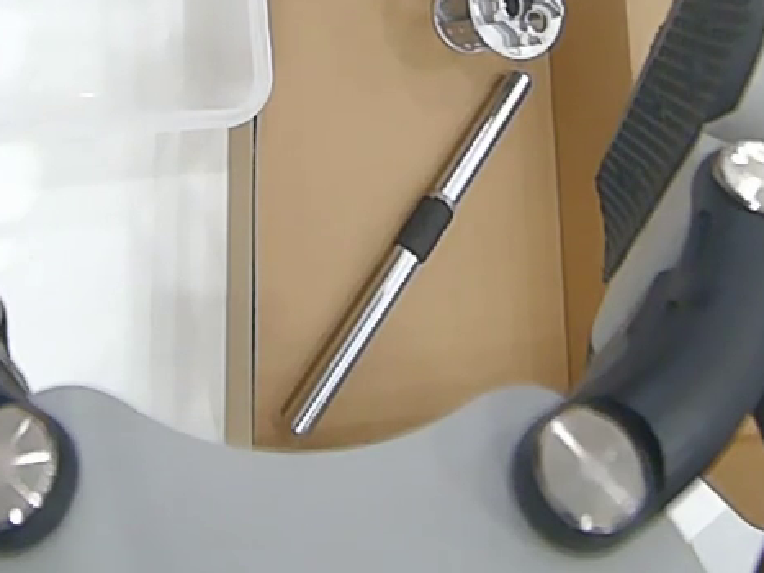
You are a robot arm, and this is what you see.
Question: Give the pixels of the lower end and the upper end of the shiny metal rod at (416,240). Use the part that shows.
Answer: (289,430) and (525,72)

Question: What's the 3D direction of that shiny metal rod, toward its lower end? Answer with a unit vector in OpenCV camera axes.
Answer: x=-0.59, y=0.80, z=-0.08

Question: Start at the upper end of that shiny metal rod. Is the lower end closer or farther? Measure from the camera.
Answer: Closer.

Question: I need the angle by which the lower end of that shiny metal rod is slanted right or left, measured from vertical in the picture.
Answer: Left by 33 degrees.

